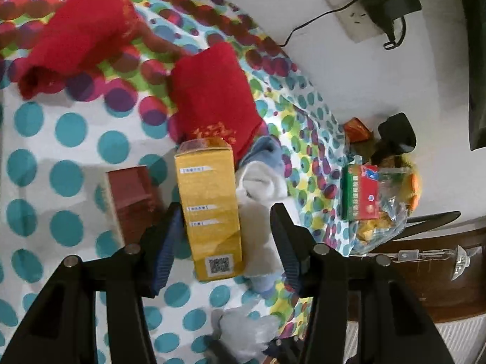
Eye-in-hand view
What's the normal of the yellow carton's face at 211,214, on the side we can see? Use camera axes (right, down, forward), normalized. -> x=0.29, y=0.23, z=-0.93
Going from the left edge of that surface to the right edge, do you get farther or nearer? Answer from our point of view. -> farther
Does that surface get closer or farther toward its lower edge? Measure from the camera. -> farther
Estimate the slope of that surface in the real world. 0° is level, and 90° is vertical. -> 31°
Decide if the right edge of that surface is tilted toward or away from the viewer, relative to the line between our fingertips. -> away from the viewer
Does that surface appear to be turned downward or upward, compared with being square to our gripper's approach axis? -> upward
